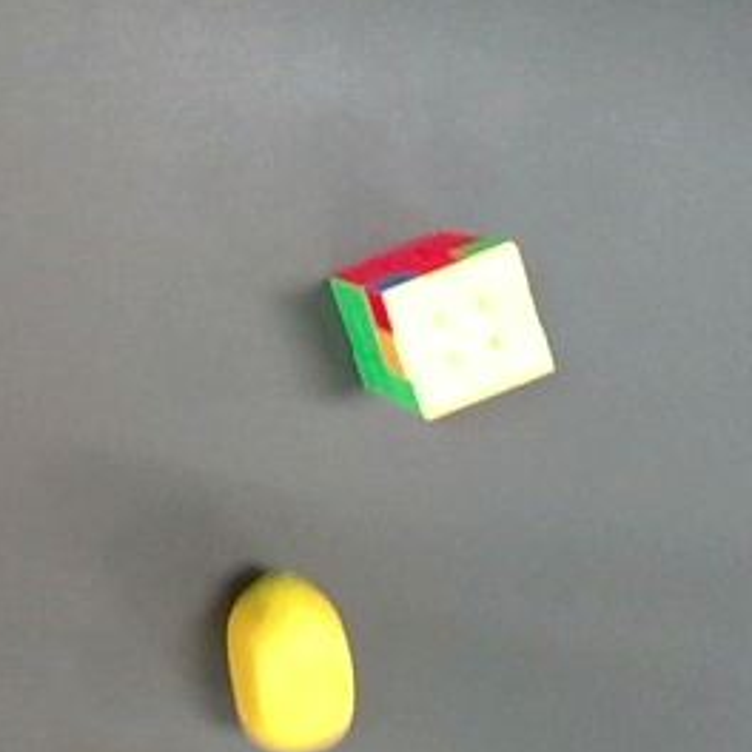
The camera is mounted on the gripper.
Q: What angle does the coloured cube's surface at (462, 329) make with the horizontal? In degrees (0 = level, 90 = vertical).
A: 1°
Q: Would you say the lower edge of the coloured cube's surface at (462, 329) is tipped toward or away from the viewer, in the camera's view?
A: away from the viewer
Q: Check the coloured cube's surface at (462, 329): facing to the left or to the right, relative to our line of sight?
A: to the right
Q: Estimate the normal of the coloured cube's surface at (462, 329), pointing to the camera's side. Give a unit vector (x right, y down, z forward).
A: (0.44, 0.20, -0.88)
